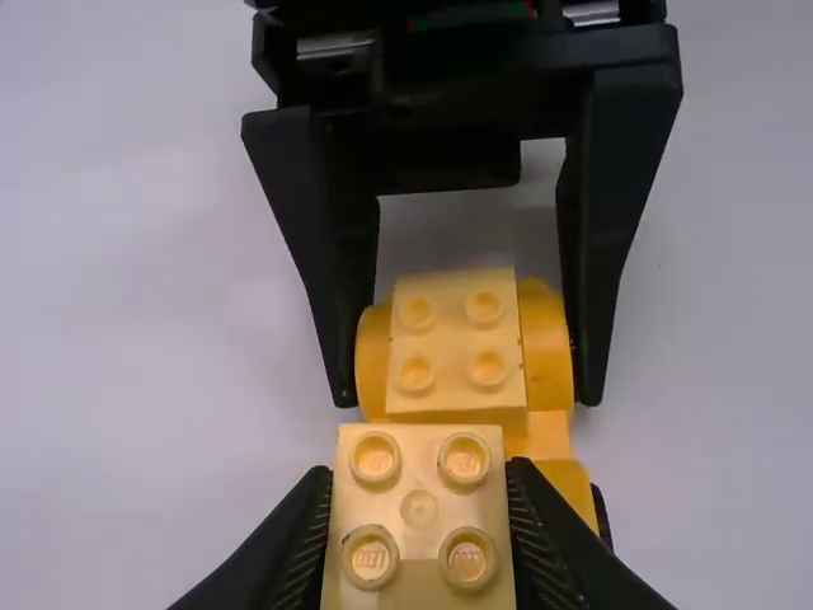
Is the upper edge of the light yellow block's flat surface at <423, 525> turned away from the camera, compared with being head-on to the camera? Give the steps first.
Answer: Normal (right, down, forward): [-0.03, -0.58, -0.81]
Result: Yep.
